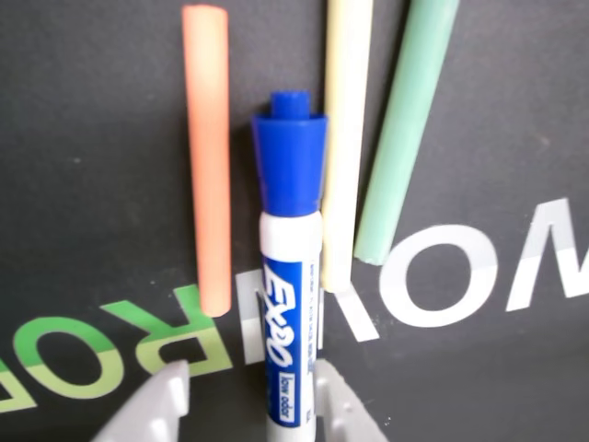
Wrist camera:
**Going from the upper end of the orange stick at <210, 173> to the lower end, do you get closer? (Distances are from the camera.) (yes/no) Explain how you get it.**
Ends: lower <216, 316>; upper <203, 5>
Axis, upper to lower (right, down, forward): (-0.07, 0.91, 0.42)
Result: No

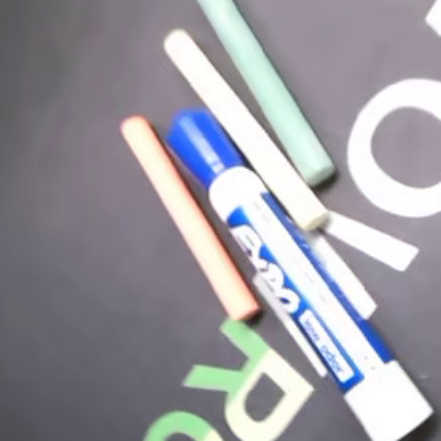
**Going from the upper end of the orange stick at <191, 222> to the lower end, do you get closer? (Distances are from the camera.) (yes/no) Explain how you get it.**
Ends: lower <248, 318>; upper <129, 117>
Axis, upper to lower (right, down, forward): (0.48, 0.80, -0.36)
Result: Yes

